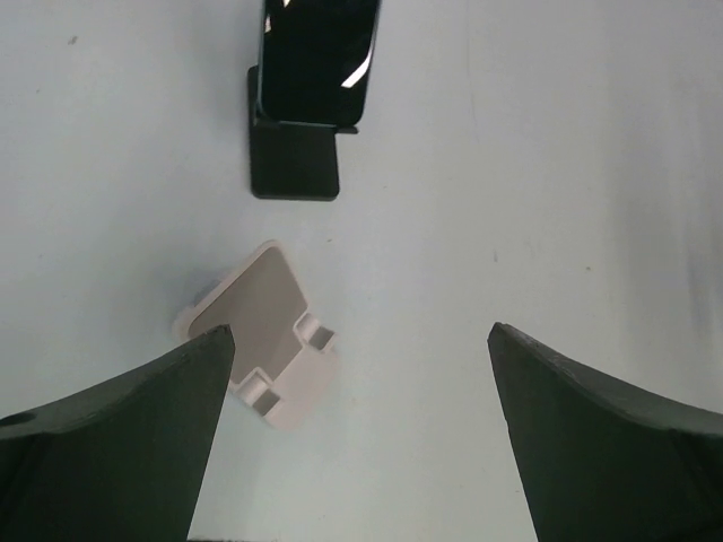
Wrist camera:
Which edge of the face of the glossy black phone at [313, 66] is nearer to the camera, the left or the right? left
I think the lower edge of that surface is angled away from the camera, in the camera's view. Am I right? yes
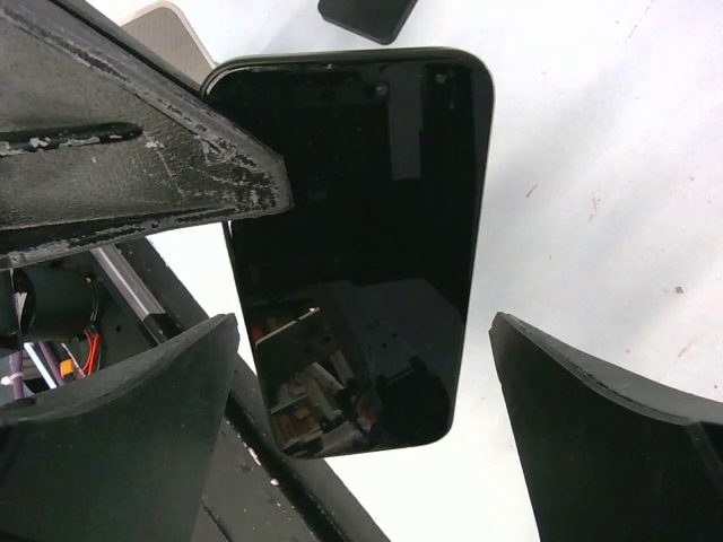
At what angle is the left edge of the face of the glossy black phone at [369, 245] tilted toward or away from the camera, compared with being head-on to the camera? toward by 7 degrees
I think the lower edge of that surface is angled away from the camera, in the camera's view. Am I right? yes
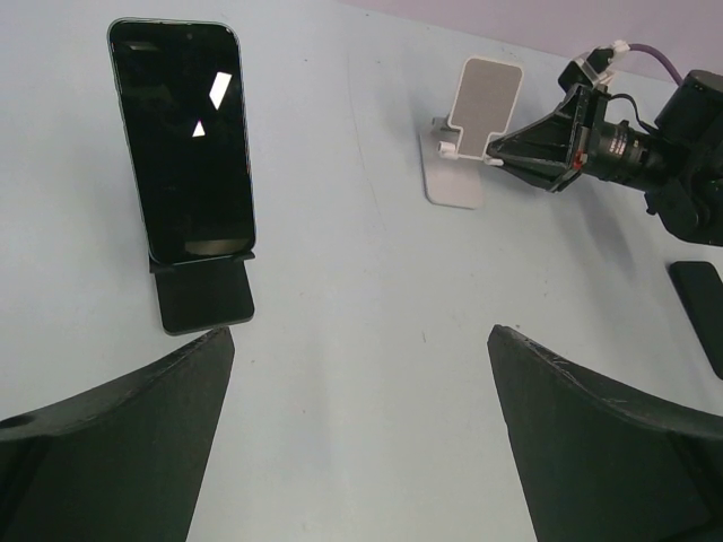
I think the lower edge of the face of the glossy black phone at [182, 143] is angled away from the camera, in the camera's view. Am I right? yes
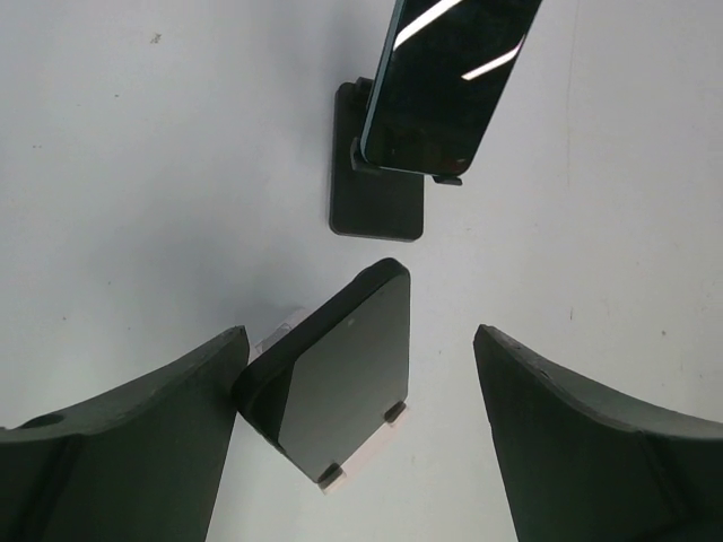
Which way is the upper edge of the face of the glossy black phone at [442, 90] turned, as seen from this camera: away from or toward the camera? toward
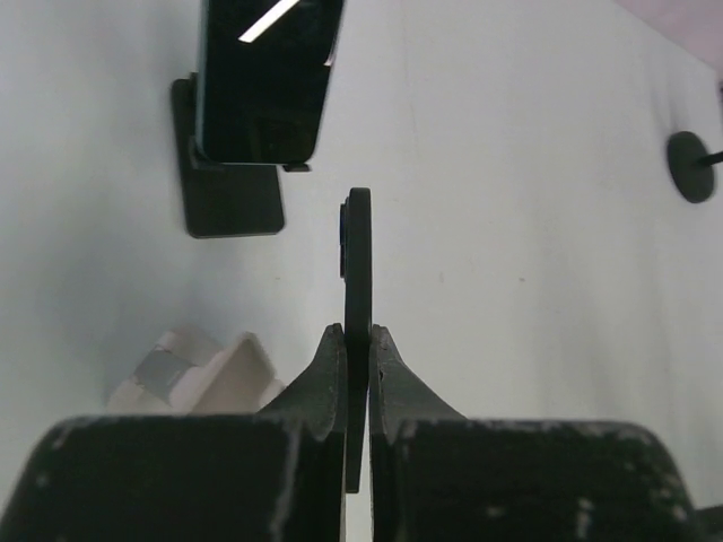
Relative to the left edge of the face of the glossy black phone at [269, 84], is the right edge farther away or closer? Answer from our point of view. farther away
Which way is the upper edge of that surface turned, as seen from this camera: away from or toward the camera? toward
